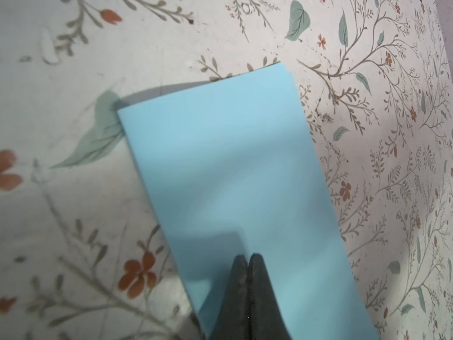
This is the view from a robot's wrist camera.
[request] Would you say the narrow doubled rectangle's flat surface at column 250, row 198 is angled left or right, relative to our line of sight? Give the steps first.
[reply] Normal (right, down, forward): x=0.51, y=-0.02, z=-0.86
Result: Right
